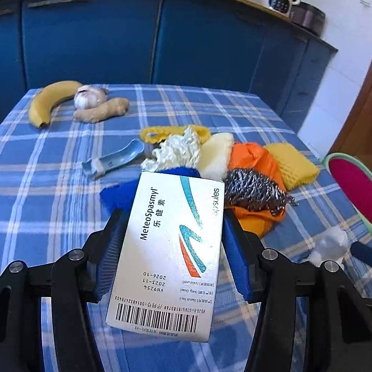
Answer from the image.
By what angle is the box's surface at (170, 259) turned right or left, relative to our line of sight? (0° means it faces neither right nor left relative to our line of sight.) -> 0 deg
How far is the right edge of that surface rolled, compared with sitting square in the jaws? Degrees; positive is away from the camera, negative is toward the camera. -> 0
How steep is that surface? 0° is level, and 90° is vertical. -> 13 deg
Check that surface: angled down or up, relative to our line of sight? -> up
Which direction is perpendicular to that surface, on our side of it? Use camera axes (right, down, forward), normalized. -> x=0.06, y=-0.53, z=-0.85
